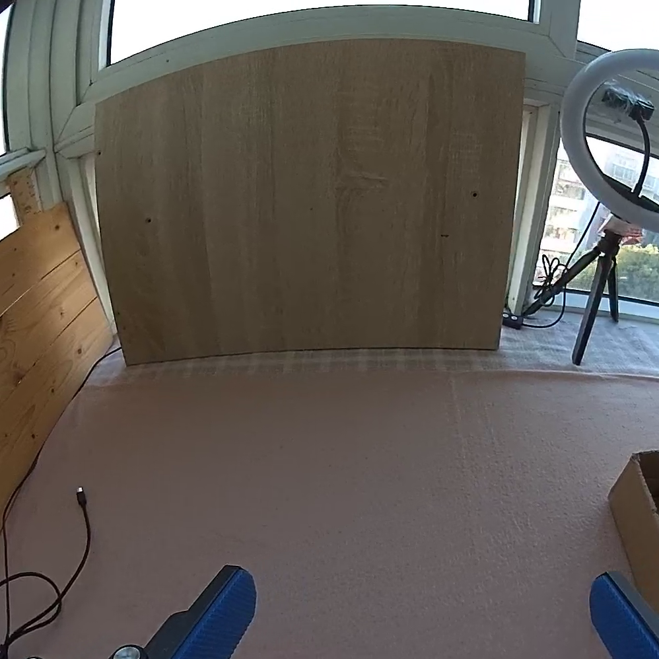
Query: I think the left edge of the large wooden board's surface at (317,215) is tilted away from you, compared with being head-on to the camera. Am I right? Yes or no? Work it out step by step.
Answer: Normal (right, down, forward): (-0.12, 0.34, -0.93)
Result: yes
